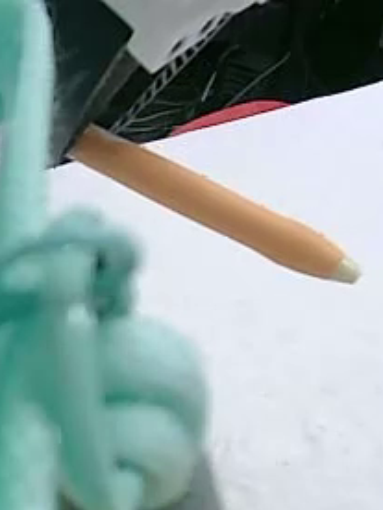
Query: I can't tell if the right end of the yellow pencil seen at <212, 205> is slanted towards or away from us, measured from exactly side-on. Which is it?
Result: Towards.
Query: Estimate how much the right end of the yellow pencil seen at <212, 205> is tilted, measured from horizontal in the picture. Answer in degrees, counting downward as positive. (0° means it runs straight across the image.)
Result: 26
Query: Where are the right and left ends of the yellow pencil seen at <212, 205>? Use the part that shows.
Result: <358, 276> and <76, 140>
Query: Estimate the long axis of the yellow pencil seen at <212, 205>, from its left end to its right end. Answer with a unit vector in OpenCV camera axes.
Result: [0.85, 0.49, -0.19]
